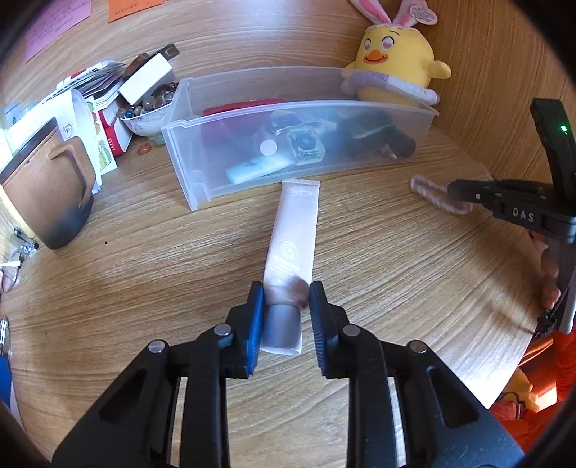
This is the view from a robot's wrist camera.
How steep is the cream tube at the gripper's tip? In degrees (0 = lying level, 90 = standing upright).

2°

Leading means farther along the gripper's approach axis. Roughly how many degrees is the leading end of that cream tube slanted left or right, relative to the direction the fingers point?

right by 9°

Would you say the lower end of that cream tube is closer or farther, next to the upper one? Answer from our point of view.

closer

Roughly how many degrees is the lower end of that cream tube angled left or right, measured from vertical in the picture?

left by 8°

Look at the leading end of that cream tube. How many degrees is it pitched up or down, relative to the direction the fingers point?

up by 36°

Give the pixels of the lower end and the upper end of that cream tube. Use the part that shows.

(277, 353) and (301, 179)

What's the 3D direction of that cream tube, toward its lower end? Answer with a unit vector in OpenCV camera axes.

(-0.12, 0.78, -0.62)

